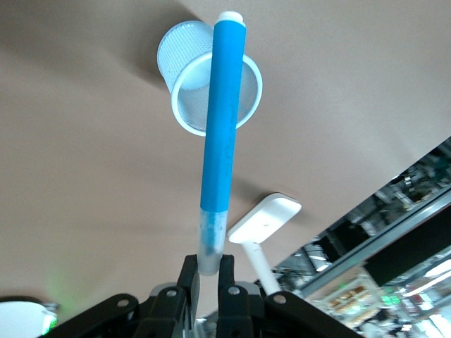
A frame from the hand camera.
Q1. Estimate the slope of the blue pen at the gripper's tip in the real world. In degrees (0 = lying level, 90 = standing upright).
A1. 29 deg.

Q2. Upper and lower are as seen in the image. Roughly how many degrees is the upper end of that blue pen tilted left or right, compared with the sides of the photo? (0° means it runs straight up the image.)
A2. 5 deg right.

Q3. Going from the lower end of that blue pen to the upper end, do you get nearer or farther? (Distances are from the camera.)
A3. Nearer.

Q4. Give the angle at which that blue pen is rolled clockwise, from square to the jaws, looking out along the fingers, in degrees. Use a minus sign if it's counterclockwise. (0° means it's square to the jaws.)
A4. 6

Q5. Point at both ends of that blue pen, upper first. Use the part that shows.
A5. (230,11) and (208,275)

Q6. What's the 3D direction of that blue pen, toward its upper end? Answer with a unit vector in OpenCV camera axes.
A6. [0.09, -0.97, -0.24]

